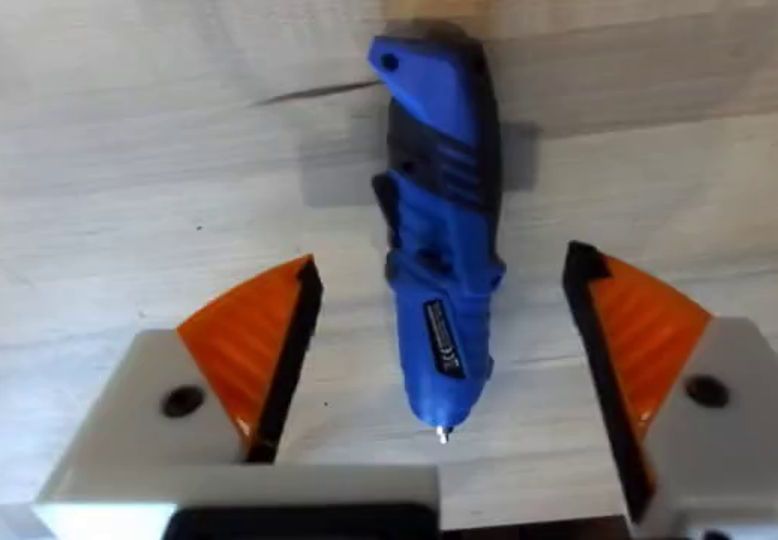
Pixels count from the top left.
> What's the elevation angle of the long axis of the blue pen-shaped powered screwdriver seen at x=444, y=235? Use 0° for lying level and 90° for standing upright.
3 degrees
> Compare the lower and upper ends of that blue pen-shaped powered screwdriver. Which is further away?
the lower end
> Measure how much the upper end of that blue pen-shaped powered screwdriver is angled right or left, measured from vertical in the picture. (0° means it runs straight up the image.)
0 degrees
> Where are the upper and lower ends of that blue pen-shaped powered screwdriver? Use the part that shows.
x=444, y=21 and x=444, y=441
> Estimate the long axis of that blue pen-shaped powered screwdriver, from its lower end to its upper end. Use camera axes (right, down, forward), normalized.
x=-0.05, y=-0.84, z=-0.53
